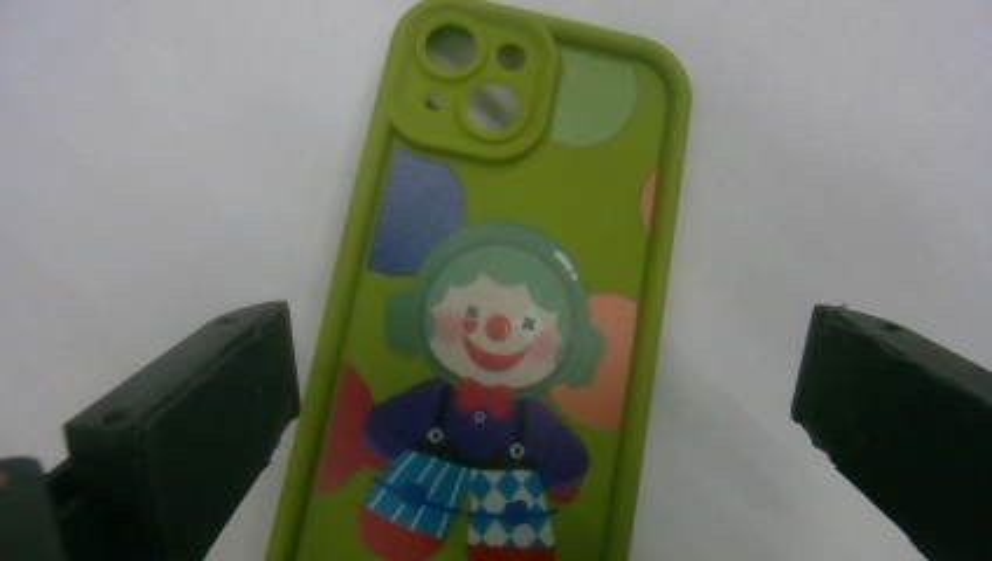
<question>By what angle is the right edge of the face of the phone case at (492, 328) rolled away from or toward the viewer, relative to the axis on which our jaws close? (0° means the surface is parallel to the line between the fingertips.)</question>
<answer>3° away</answer>
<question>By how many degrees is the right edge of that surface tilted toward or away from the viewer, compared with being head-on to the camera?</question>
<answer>3° away</answer>
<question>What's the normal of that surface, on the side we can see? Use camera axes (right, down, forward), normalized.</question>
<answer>[0.06, -0.14, -0.99]</answer>
